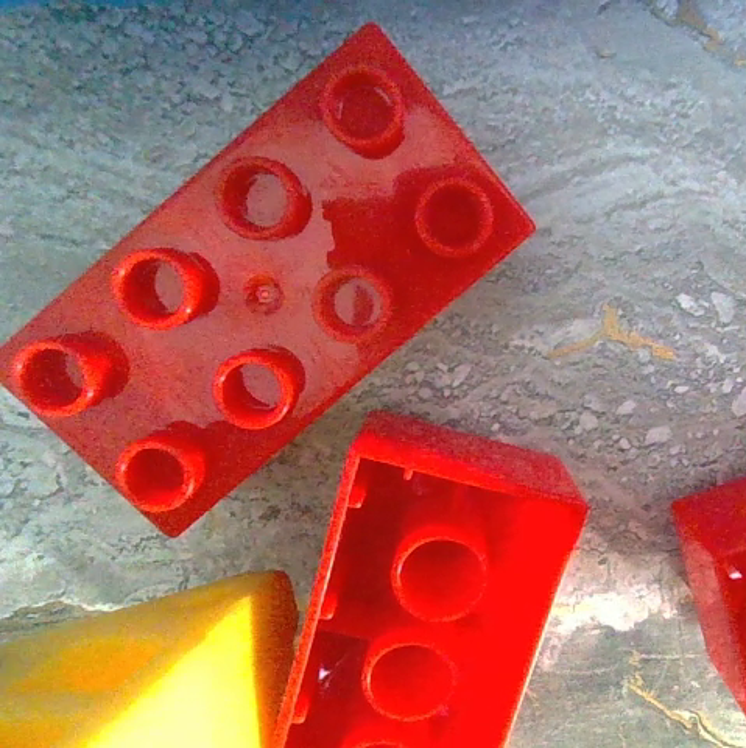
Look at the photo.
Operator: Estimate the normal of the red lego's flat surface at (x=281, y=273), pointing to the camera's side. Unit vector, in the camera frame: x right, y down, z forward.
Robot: x=-0.10, y=0.19, z=-0.98
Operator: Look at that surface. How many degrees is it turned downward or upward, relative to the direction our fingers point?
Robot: 14° upward
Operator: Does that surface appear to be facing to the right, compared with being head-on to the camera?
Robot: no
